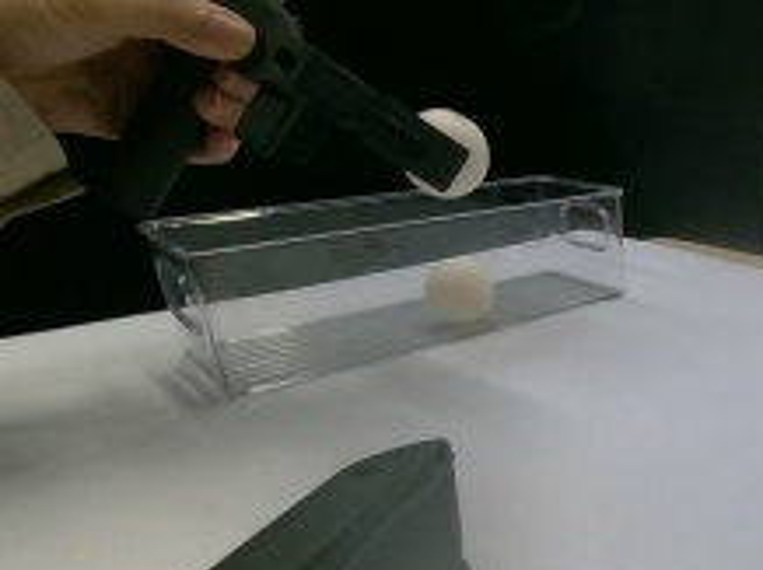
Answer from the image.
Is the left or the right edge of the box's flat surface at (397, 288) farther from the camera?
right
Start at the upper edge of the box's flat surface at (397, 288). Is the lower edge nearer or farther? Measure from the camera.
farther
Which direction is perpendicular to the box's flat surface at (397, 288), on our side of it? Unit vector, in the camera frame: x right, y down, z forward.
[0.39, 0.20, -0.90]
